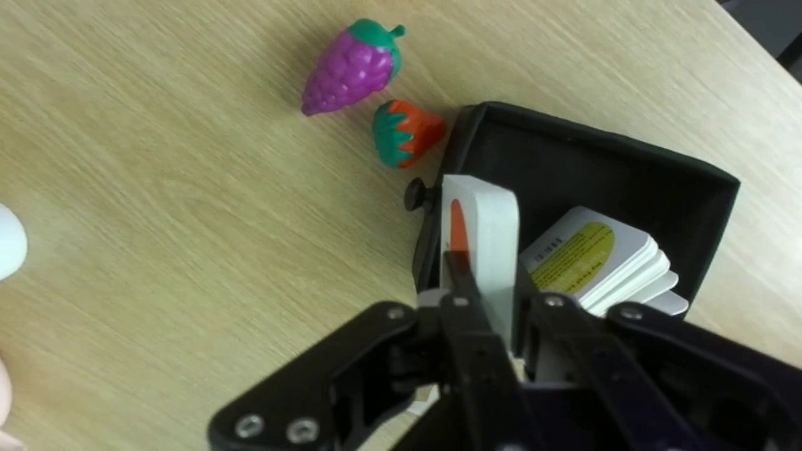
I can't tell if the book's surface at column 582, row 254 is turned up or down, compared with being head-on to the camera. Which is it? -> Up.
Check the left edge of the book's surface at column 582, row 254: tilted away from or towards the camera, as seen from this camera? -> Away.
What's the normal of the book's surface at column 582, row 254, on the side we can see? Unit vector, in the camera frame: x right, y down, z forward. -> x=-0.69, y=-0.70, z=-0.19
